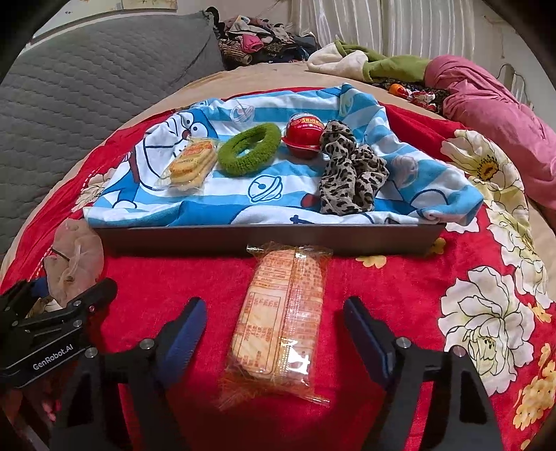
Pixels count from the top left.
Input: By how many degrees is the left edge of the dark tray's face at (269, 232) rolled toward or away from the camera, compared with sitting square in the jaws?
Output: Away from the camera by 4°
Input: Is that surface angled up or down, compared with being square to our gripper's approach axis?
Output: Down
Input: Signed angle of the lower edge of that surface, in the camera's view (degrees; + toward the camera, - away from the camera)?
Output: -43
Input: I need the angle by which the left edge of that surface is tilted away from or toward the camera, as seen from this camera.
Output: Away from the camera by 7°
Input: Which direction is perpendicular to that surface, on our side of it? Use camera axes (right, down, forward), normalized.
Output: x=-0.06, y=0.65, z=-0.76
